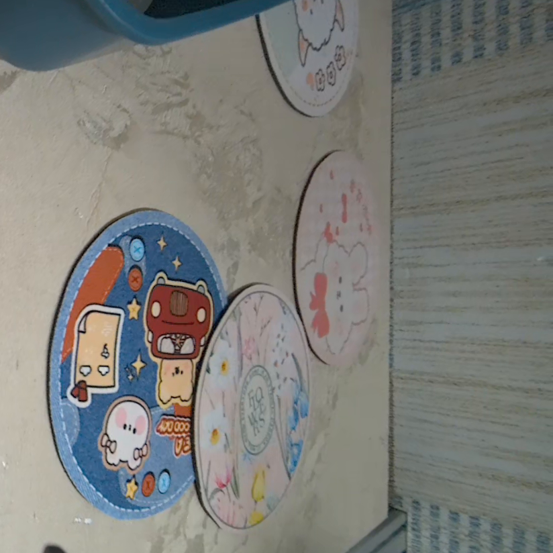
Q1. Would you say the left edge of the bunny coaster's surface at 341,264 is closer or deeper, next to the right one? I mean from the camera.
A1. Closer.

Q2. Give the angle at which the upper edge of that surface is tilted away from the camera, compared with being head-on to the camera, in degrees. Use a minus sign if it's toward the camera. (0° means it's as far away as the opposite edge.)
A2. 3

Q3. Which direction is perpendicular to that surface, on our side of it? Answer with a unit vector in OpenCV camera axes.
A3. (0.93, -0.01, -0.38)

